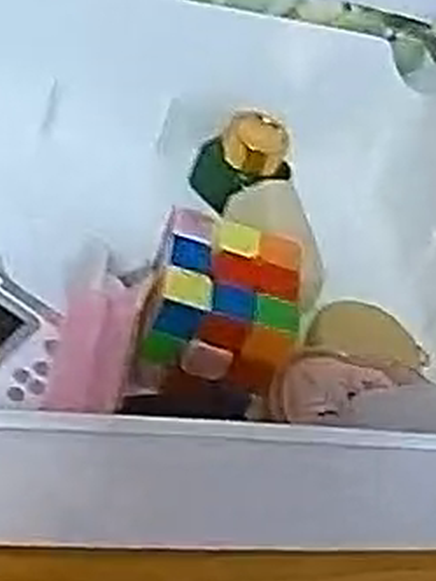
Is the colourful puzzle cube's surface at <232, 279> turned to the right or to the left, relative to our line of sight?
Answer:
Right
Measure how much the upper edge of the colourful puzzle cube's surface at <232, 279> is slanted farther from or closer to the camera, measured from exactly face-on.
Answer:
45° farther
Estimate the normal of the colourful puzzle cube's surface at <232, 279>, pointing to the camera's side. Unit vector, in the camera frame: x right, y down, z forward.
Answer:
[0.34, -0.66, -0.67]
